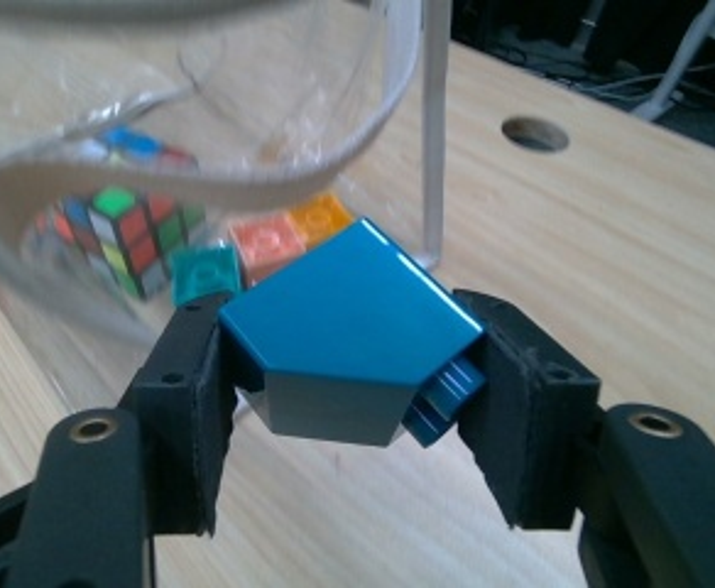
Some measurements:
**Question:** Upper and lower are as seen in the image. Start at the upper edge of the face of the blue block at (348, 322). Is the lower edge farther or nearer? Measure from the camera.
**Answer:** nearer

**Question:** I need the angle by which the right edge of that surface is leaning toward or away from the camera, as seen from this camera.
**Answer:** 4° away

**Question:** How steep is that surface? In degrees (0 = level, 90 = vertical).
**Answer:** 9°

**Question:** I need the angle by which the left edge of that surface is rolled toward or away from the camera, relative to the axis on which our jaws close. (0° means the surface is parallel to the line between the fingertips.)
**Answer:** 2° away

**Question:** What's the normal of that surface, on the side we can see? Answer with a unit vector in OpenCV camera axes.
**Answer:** x=0.07, y=-0.54, z=-0.84

